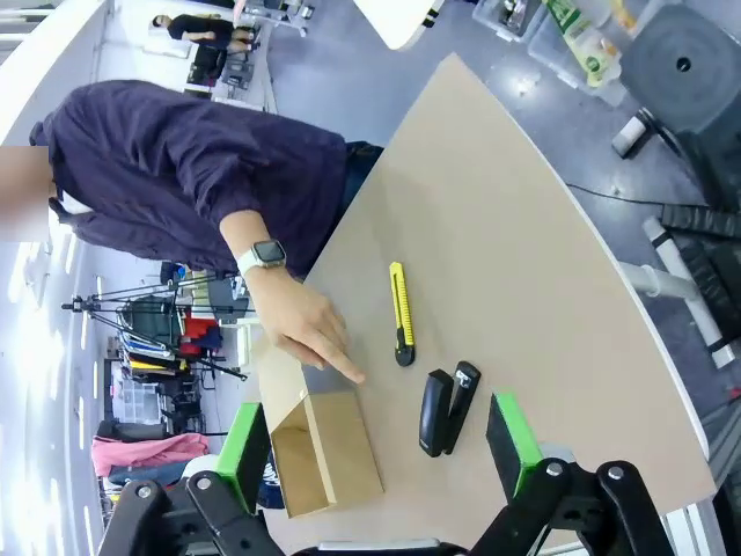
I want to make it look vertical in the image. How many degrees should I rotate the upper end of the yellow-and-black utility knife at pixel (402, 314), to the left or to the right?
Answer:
Turn it 6 degrees right
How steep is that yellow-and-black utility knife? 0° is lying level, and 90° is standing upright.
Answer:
2 degrees
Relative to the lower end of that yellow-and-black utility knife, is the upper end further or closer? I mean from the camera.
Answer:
Further
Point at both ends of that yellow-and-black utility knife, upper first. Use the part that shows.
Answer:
(396, 262) and (407, 366)
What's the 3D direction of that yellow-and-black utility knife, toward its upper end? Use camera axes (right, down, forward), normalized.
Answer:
[-0.08, -0.96, 0.26]
